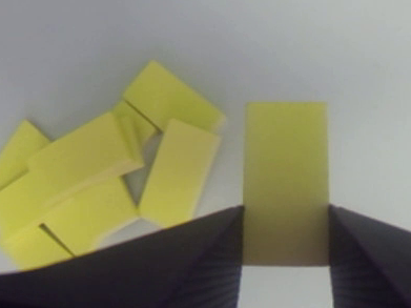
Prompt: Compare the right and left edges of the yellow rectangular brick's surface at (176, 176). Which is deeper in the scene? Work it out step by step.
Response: Normal (right, down, forward): (-0.15, -0.04, -0.99)
Result: Left.

